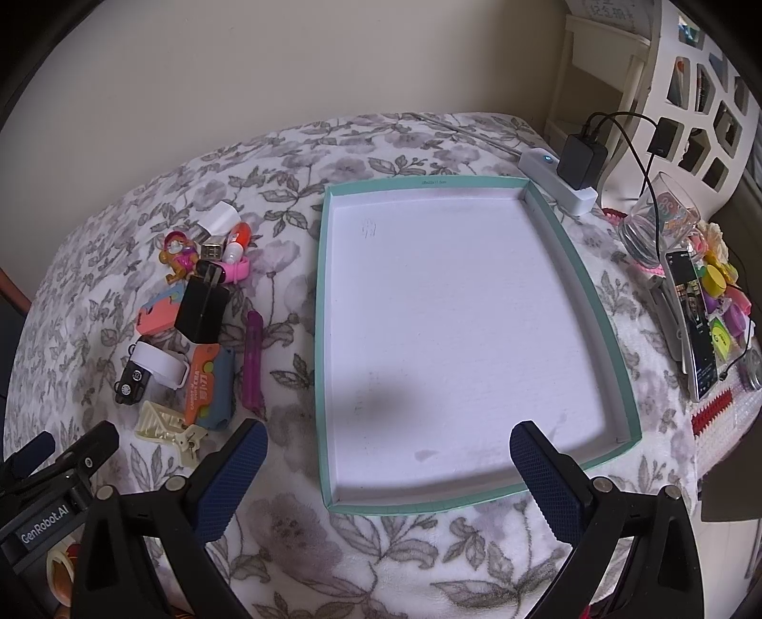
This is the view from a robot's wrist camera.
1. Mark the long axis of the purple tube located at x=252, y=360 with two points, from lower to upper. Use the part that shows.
x=251, y=411 and x=255, y=310
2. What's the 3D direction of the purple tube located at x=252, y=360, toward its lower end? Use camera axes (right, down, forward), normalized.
x=0.10, y=0.88, z=-0.47
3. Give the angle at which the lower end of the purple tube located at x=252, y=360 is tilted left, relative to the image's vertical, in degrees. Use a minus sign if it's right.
3
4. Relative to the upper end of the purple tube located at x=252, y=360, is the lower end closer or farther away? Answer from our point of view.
Closer.
